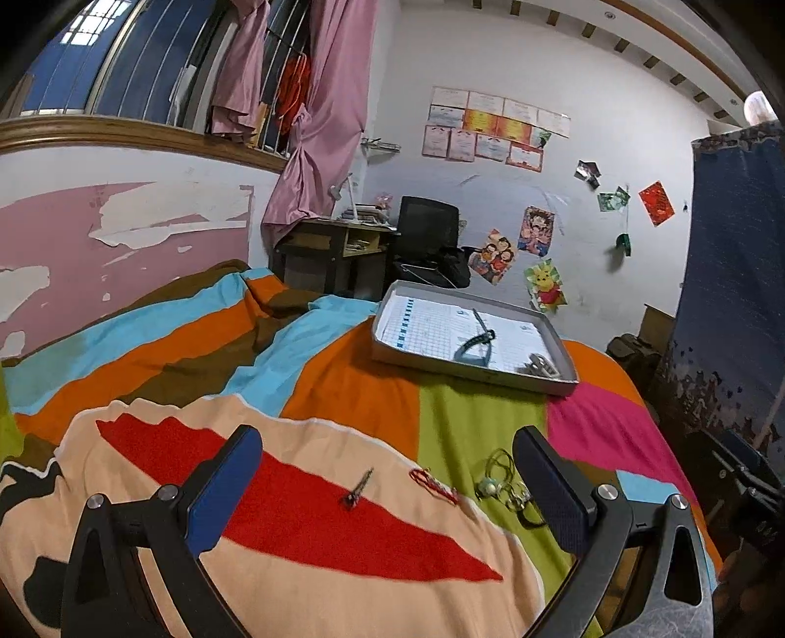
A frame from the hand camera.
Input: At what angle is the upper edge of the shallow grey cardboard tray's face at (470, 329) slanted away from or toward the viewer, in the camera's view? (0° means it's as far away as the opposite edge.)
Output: away by 60°
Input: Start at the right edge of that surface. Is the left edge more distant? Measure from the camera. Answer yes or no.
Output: no
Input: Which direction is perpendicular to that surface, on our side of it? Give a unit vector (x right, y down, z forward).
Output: x=0.13, y=-0.85, z=-0.51
